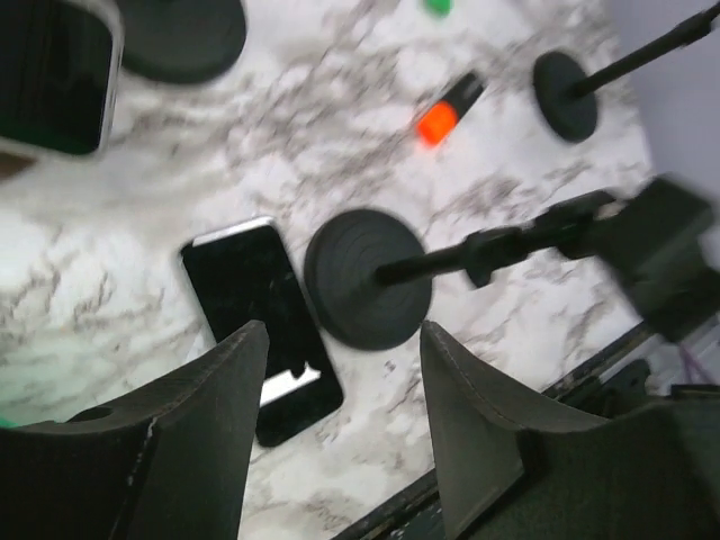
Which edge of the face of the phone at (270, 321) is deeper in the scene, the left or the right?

right

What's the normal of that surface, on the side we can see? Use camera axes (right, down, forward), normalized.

x=0.49, y=-0.14, z=-0.86

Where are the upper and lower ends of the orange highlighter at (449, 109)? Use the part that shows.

(479, 76) and (422, 140)

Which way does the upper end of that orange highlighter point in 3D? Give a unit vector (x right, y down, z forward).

x=0.55, y=-0.69, z=0.47

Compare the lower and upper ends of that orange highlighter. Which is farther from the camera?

upper

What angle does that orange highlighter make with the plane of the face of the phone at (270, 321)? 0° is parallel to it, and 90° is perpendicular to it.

2°

